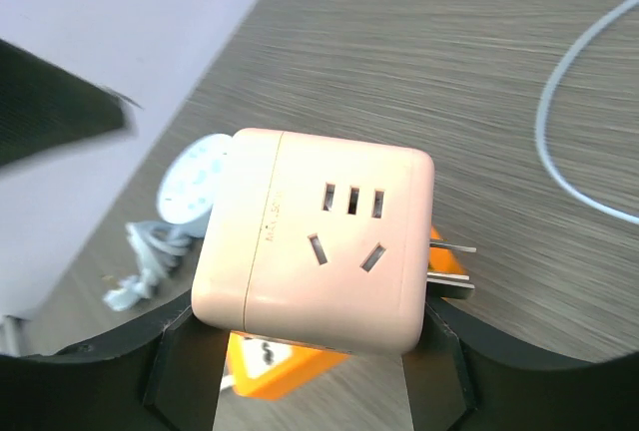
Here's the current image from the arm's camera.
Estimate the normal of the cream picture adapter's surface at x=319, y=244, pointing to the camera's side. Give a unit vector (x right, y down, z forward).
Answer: [-0.03, -0.32, -0.95]
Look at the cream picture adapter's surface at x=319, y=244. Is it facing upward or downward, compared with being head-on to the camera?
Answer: up
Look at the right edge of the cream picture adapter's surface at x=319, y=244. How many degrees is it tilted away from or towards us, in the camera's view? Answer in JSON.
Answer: {"direction": "towards", "degrees": 2}
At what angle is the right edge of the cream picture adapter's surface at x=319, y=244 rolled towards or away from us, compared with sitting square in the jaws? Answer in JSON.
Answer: {"direction": "towards", "degrees": 2}
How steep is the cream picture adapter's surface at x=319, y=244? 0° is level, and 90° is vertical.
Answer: 31°
